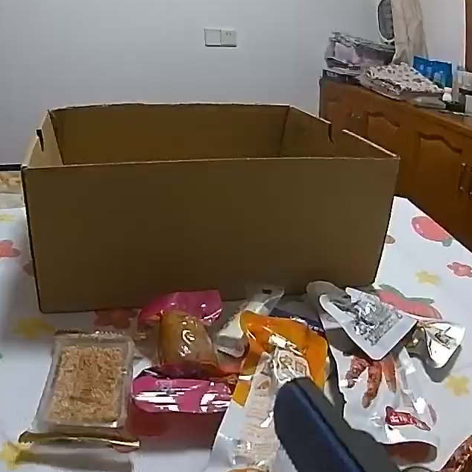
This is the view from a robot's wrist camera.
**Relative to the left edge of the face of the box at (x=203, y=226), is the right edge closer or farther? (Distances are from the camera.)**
farther

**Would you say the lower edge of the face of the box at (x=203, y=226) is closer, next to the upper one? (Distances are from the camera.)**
no

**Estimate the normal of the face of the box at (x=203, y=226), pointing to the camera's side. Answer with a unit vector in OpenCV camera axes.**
[0.30, 0.47, -0.83]

